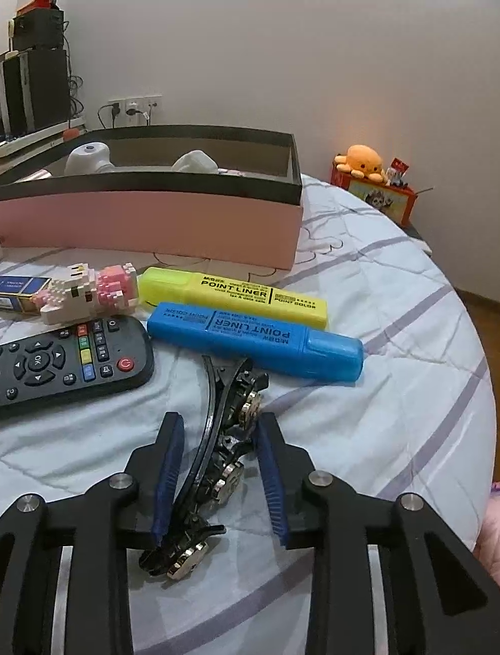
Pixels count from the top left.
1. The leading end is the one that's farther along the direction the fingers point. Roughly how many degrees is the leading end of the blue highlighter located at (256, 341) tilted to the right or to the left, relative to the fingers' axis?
74° left
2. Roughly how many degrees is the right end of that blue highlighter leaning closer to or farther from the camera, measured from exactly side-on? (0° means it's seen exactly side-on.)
6° closer
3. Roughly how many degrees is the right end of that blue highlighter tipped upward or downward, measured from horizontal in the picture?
14° down
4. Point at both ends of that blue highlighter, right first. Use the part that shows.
(362, 369) and (148, 313)
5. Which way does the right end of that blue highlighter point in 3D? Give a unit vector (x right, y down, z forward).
x=0.96, y=0.24, z=-0.12
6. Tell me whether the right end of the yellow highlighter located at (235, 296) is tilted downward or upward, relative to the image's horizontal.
Down
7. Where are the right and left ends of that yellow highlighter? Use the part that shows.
(332, 314) and (137, 281)
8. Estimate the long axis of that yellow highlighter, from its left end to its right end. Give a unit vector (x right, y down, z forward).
x=0.98, y=0.18, z=-0.02
